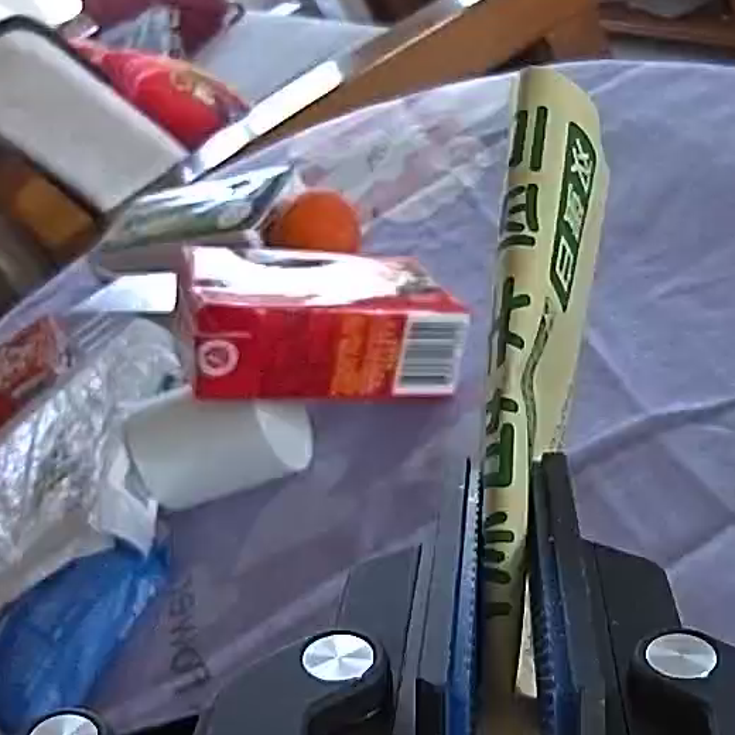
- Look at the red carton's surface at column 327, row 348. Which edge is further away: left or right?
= The right edge.
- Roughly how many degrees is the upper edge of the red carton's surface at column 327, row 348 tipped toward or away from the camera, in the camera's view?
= Toward the camera by 18 degrees.
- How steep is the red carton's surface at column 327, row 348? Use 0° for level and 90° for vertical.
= 83 degrees.
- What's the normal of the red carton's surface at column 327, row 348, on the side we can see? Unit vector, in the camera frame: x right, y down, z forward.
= x=0.33, y=0.31, z=-0.89
